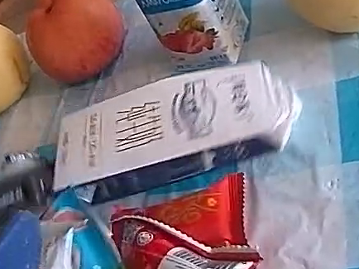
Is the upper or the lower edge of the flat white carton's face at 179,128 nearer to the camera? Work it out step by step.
Normal (right, down, forward): (-0.35, -0.50, -0.79)
Result: The lower edge.
